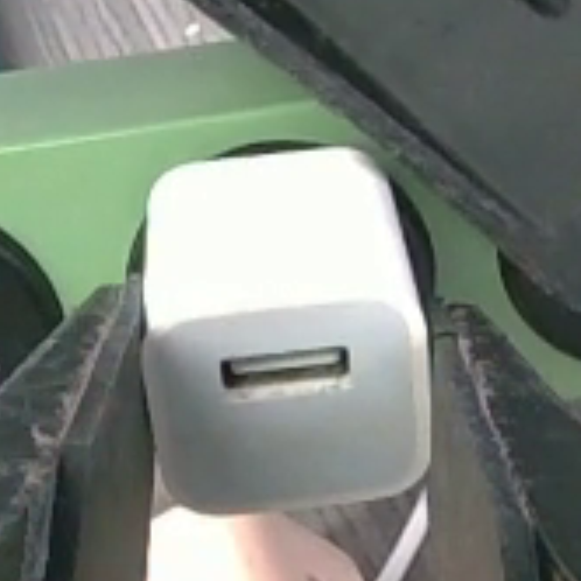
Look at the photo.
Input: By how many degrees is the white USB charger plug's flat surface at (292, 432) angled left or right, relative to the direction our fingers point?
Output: Right by 4 degrees.
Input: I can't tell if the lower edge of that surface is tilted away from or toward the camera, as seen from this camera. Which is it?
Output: Away.
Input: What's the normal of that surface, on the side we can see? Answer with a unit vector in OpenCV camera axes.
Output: x=0.04, y=0.50, z=-0.87
